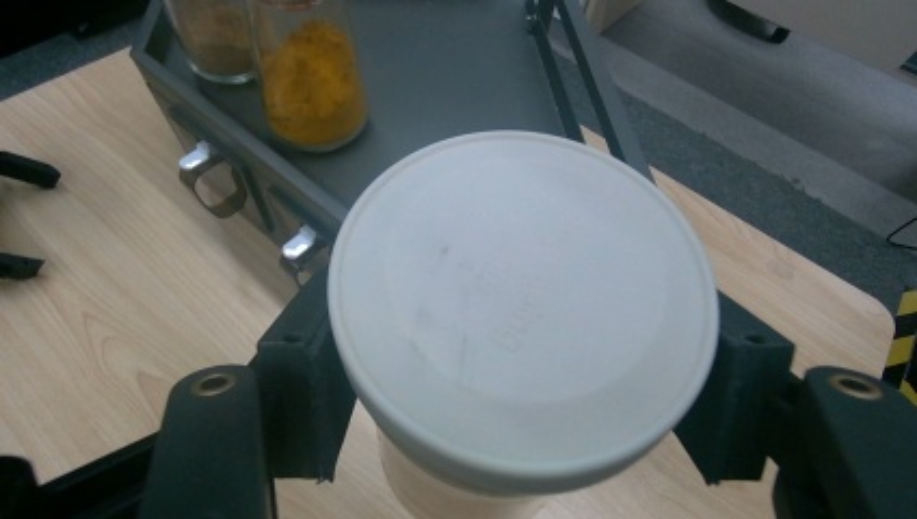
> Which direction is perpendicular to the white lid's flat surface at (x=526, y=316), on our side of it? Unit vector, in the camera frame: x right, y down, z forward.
x=0.04, y=-0.52, z=-0.85
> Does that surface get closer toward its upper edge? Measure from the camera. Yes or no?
No.
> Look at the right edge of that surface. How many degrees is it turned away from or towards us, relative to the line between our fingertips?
Away from us by 2°.
